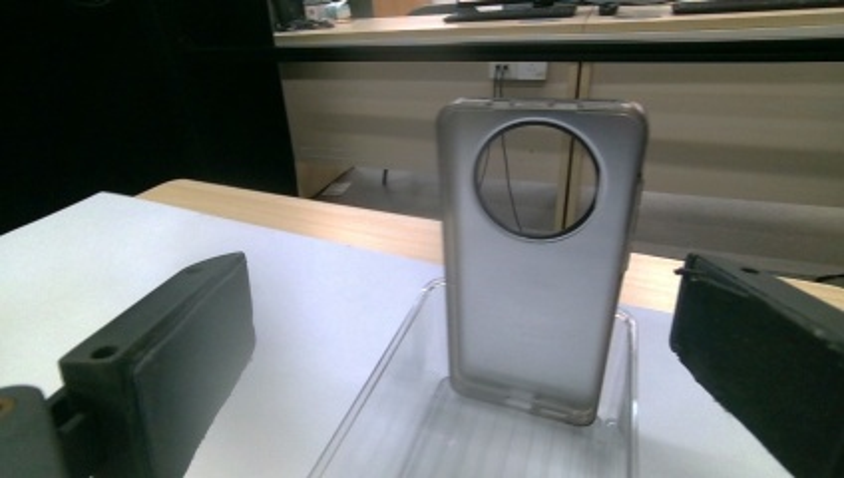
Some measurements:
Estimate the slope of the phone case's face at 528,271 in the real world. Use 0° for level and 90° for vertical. 89 degrees.
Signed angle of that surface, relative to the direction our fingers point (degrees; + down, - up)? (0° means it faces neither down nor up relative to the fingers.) 14
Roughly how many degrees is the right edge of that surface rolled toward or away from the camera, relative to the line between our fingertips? 20 degrees toward the camera.
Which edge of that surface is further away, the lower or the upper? The lower edge.
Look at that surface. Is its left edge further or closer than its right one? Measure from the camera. Further.
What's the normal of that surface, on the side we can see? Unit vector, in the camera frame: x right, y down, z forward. (-0.34, 0.49, -0.80)
